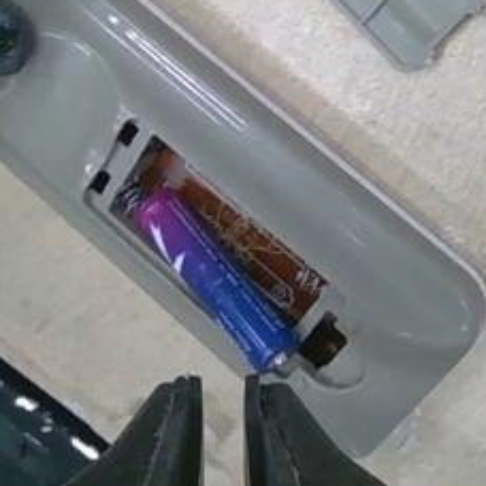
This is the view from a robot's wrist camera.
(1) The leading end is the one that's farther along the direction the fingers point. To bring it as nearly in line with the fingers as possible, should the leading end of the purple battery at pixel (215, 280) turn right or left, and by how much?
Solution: Turn it 41 deg right
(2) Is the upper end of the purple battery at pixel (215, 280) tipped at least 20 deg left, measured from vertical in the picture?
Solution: Yes
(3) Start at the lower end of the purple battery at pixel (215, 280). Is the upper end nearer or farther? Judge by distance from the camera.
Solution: Farther
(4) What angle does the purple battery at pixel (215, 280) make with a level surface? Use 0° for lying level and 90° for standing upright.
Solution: 9 deg
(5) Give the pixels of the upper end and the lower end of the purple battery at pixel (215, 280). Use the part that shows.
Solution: (147, 197) and (284, 363)
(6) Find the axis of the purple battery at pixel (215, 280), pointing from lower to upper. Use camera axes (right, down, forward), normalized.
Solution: x=-0.62, y=-0.74, z=0.25
